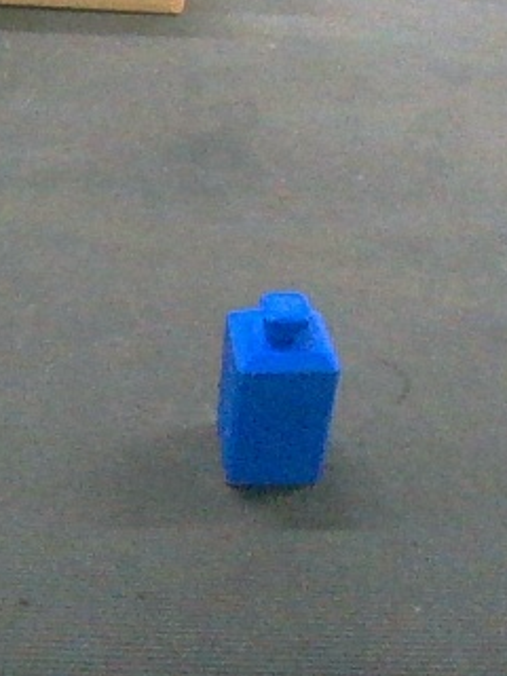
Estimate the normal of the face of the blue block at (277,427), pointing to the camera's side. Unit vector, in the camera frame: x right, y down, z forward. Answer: (0.13, 0.59, -0.80)
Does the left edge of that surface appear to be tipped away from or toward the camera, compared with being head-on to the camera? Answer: toward the camera
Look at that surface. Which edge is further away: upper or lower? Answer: the lower edge
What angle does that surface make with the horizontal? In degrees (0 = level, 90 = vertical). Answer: 88 degrees
